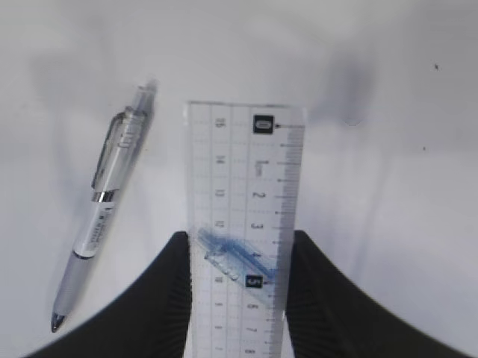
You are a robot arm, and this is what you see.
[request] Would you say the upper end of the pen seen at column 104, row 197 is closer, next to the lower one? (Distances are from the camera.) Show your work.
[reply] Ends: upper column 147, row 79; lower column 54, row 332
Axis, lower to upper (right, down, forward): (0.40, -0.88, -0.25)
Result: Yes.
